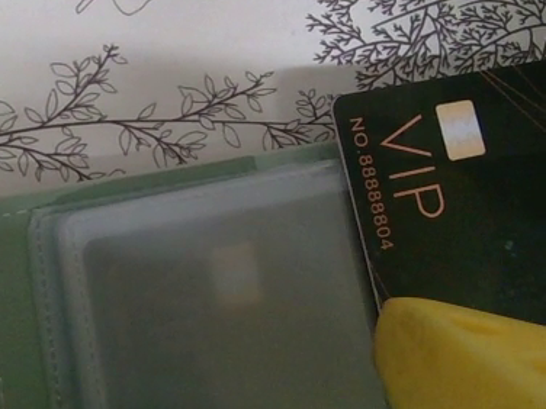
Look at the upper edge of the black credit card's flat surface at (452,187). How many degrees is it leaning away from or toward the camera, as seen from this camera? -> away from the camera by 4 degrees
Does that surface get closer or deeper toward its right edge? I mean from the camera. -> deeper
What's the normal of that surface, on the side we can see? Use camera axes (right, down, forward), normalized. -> [0.37, -0.02, -0.93]
